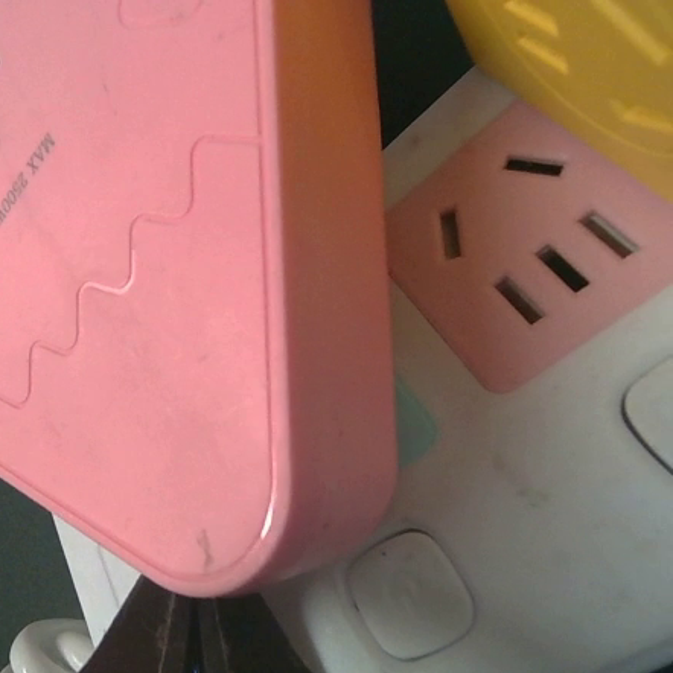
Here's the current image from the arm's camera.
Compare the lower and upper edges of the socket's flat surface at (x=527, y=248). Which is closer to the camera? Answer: lower
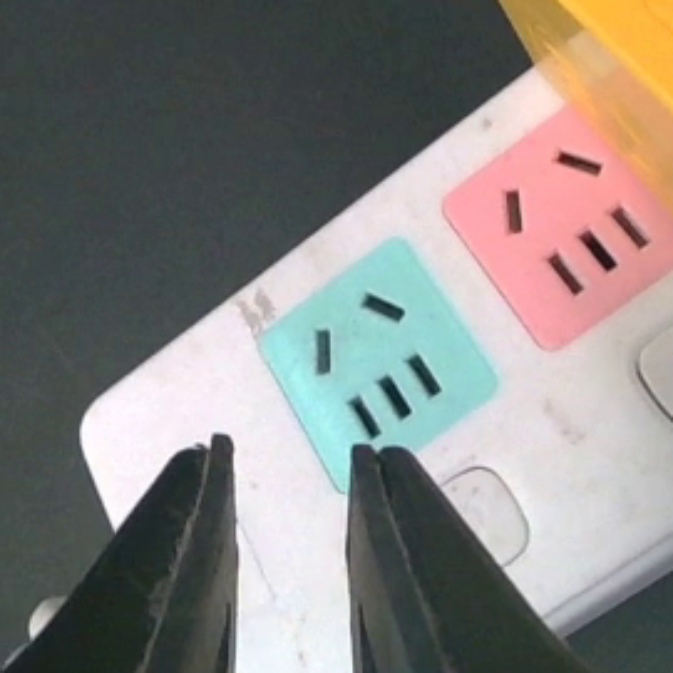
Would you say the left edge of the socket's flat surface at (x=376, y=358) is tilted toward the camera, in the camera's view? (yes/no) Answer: no
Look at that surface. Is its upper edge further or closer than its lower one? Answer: further
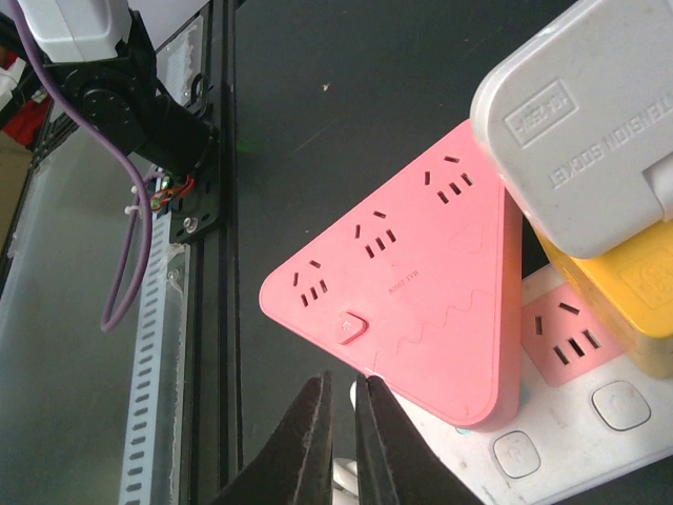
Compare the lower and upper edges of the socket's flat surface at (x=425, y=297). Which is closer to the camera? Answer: lower
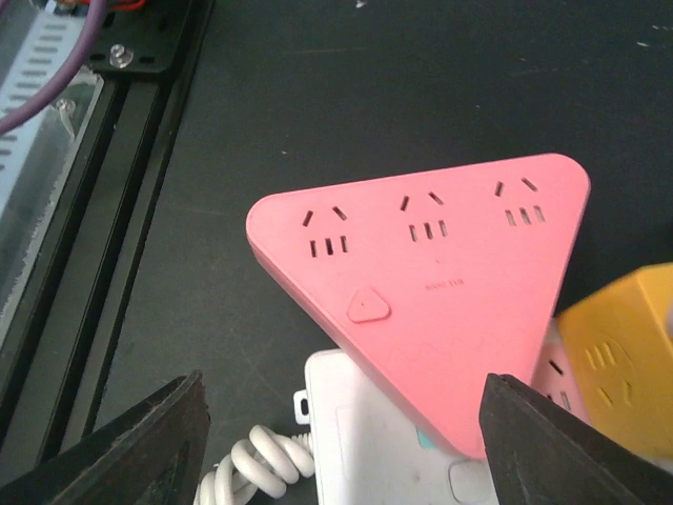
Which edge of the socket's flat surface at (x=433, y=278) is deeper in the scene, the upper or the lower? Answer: upper
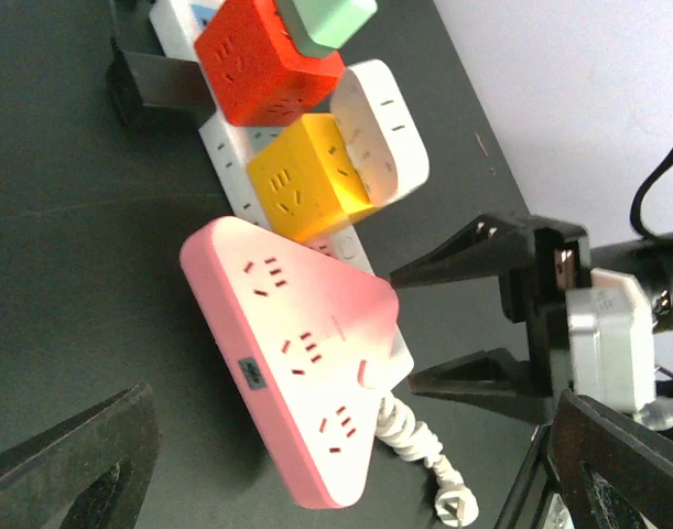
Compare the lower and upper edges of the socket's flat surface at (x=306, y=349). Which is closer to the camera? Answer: lower
